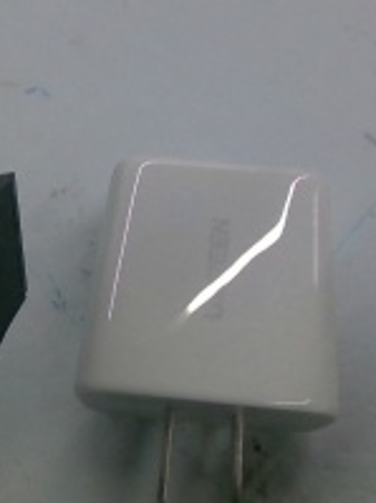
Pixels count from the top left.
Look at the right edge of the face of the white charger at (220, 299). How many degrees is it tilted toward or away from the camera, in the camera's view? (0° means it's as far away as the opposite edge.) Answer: Away by 5 degrees.
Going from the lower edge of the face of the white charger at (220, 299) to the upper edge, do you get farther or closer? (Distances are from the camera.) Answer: Farther.
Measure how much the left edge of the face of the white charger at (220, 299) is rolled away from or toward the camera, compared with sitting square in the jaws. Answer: Toward by 1 degree.
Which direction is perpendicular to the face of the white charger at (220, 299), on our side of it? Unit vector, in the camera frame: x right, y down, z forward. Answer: (0.03, -0.40, -0.92)
